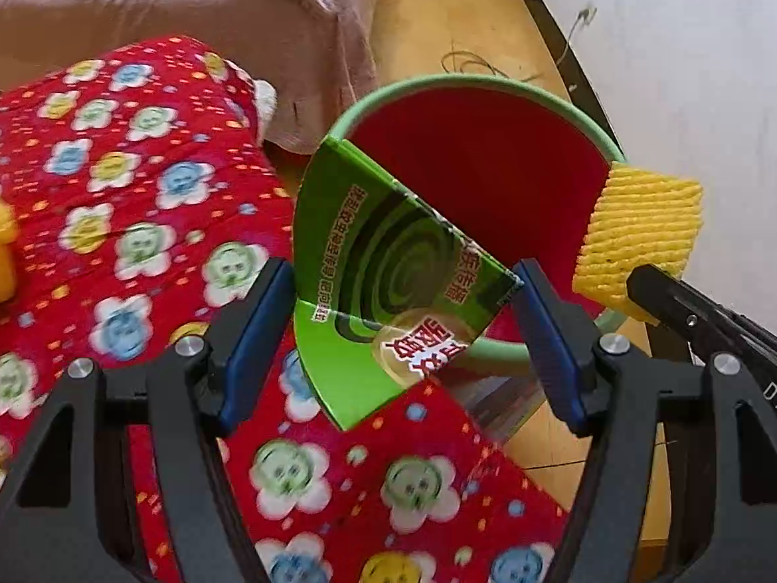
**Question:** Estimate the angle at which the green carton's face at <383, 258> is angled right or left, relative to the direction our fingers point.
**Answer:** 5° left

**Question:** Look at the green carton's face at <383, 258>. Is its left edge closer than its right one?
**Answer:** no

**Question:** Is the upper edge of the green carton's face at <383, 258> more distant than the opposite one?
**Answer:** no

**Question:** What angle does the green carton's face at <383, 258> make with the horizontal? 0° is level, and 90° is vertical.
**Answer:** 62°

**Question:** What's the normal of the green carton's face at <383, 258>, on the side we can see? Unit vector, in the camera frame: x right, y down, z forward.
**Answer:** x=-0.11, y=0.55, z=-0.83

